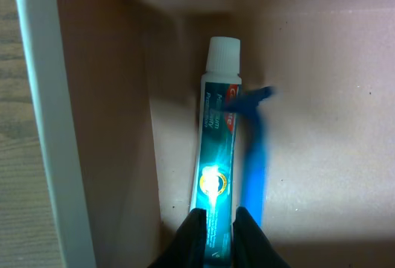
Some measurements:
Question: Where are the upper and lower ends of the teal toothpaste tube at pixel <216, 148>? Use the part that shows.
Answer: <219, 37> and <213, 265>

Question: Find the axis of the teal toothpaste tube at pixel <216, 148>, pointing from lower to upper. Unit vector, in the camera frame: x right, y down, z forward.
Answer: x=0.01, y=-0.99, z=-0.17

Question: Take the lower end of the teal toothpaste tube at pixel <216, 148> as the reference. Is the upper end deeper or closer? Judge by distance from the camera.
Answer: Closer

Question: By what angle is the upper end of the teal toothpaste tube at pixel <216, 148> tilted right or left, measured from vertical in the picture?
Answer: 2° right

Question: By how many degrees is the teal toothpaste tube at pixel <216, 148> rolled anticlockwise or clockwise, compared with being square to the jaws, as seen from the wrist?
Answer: 1° clockwise

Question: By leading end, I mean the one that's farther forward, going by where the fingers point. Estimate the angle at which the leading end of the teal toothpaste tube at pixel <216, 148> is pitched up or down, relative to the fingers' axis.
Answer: 73° up

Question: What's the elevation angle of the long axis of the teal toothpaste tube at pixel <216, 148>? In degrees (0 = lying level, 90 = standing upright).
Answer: 1°

